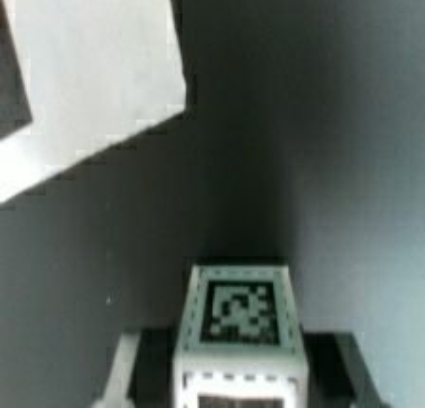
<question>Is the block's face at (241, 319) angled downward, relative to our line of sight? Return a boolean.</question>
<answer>false</answer>
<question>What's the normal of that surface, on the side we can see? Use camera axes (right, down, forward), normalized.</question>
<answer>(-0.04, -0.94, -0.35)</answer>
